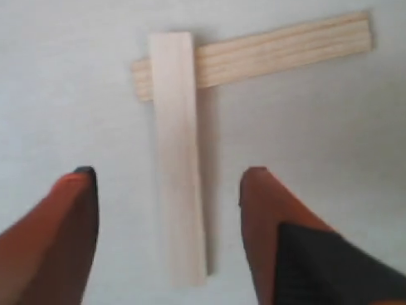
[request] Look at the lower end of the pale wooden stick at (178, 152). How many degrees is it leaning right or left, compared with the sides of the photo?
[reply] right by 4°
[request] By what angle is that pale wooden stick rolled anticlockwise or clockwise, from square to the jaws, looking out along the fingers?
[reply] anticlockwise by 4°
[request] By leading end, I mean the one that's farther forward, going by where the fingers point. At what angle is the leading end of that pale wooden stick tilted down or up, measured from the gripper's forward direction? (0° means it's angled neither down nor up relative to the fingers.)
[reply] up by 70°
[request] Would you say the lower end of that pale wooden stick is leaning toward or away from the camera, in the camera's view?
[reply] away from the camera
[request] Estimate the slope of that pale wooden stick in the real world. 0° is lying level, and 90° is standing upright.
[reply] 1°
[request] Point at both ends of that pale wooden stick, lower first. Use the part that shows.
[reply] (187, 285) and (170, 32)
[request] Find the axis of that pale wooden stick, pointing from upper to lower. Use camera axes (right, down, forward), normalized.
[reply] [0.06, 0.98, 0.17]
